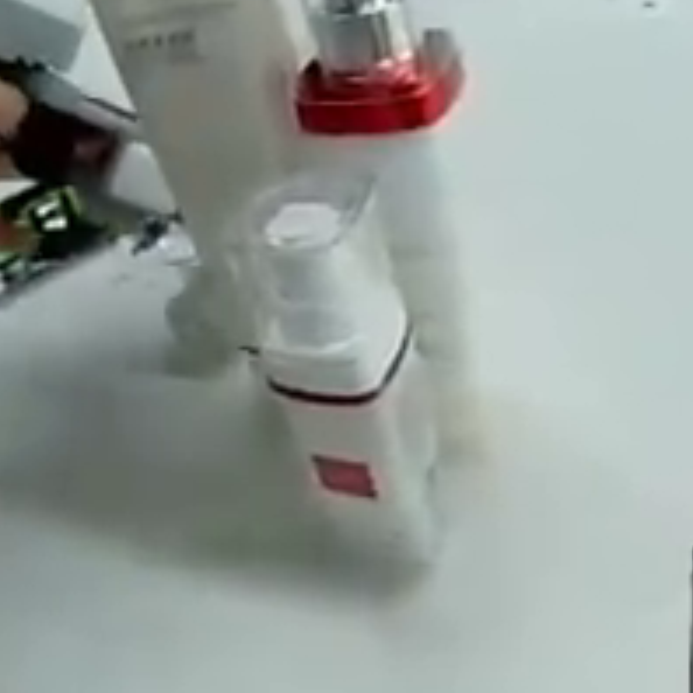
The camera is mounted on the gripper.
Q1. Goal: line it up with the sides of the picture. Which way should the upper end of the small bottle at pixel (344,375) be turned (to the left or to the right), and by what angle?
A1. Turn it 15 deg right

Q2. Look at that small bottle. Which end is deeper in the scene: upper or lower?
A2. Lower

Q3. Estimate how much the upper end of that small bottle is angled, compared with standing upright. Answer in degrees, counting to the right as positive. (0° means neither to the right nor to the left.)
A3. 2

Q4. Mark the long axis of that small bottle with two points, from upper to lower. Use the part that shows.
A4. (292,179) and (395,569)

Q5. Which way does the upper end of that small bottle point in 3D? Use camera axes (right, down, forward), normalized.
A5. x=-0.20, y=-0.77, z=-0.60

